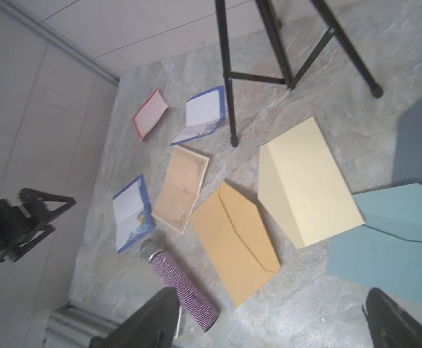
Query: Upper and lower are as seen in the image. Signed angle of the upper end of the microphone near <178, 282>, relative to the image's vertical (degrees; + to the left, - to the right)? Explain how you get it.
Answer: Ends: upper <144, 240>; lower <213, 324>
Result: 39
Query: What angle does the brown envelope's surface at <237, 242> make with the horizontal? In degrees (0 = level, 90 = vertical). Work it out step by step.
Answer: Normal (right, down, forward): x=-0.60, y=-0.25, z=-0.76
Up: x=-0.60, y=-0.25, z=-0.76
Result: 0°
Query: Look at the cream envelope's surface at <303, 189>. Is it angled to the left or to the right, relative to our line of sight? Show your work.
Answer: Normal (right, down, forward): x=-0.60, y=-0.26, z=-0.76
Result: to the left
